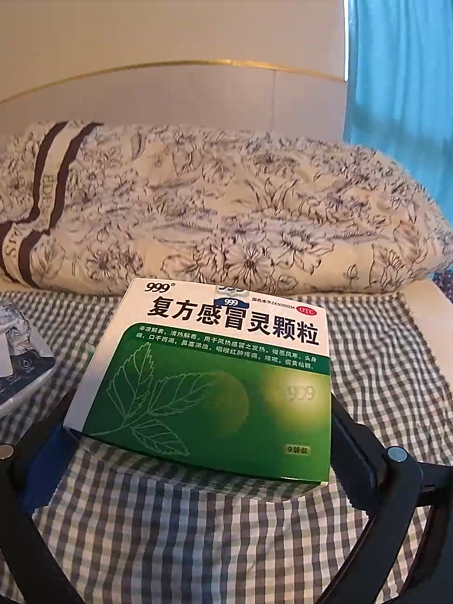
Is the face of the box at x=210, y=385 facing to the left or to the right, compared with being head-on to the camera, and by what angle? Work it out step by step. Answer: Normal (right, down, forward): (0.06, -0.67, -0.74)
Result: 2° right.
